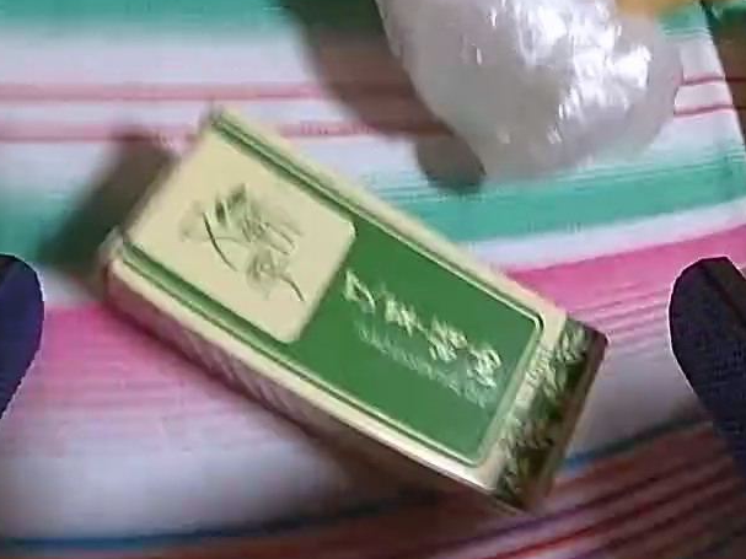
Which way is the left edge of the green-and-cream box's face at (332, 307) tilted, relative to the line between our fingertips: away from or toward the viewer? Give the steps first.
Normal (right, down, forward): x=0.33, y=-0.12, z=-0.94
Line between the fingertips: x=1.00, y=0.00, z=0.04
Result: Toward the viewer.

